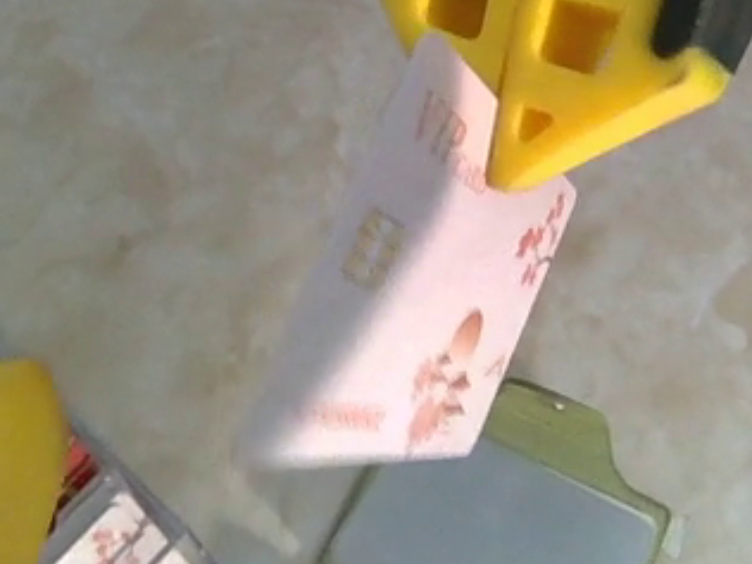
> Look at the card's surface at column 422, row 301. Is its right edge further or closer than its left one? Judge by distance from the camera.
Further.
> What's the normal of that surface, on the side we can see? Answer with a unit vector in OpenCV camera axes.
[0.81, 0.39, -0.44]
